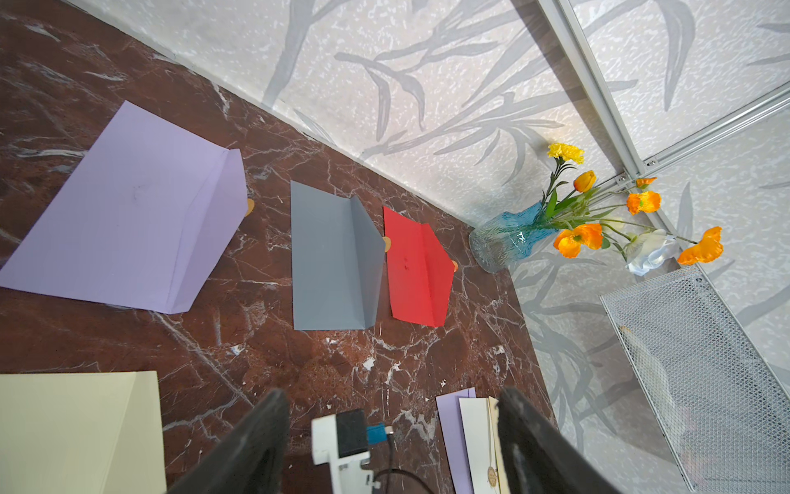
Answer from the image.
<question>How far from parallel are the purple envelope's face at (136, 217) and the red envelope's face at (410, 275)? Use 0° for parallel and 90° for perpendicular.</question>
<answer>1°</answer>
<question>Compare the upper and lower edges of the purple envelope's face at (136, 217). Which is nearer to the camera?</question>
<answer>the lower edge</answer>
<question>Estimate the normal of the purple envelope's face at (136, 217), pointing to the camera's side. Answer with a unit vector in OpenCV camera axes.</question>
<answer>[0.64, -0.44, -0.63]</answer>
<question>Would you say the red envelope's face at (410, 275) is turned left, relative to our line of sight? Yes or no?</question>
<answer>no</answer>
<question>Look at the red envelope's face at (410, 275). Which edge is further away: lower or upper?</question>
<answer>the upper edge</answer>
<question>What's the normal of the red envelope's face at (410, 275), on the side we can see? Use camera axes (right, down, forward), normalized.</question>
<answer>[0.65, -0.43, -0.62]</answer>
